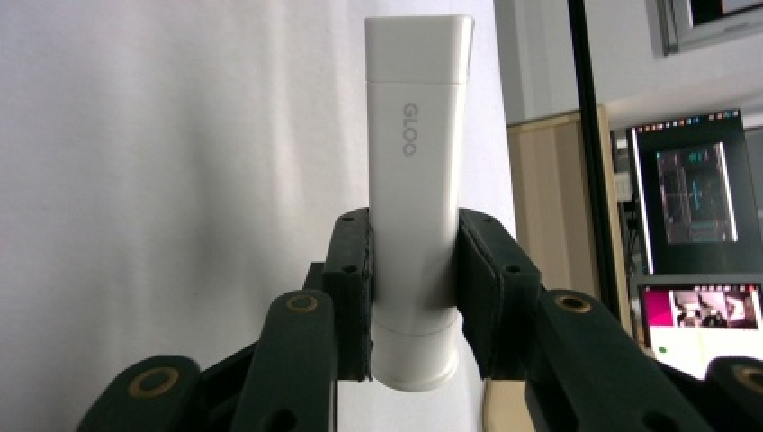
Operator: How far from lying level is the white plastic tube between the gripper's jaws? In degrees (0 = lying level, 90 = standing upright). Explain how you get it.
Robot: Ends: upper (417,16); lower (409,390)
Axis, lower to upper (right, down, forward): [-0.01, -0.95, -0.32]
Up: [0.86, -0.11, -0.50]
Result: 15 degrees
